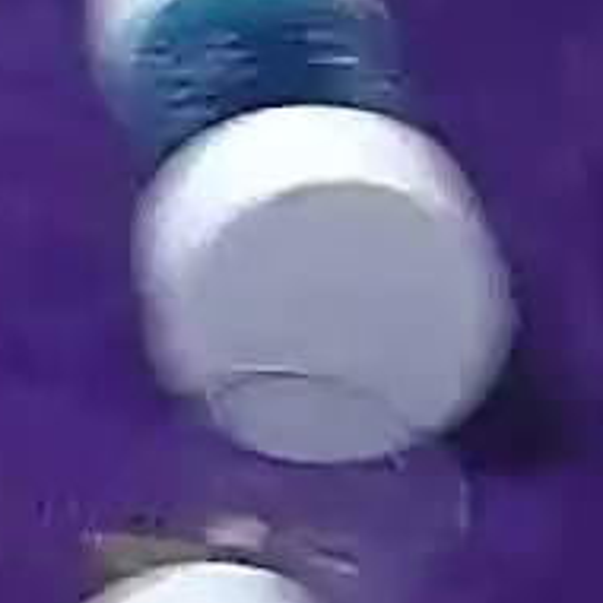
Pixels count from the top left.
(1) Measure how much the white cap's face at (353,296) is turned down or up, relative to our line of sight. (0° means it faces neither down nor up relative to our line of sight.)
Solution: 30° down
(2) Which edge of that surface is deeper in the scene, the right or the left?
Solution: right
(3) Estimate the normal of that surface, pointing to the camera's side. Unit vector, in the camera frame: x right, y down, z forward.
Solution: (0.17, 0.49, -0.86)
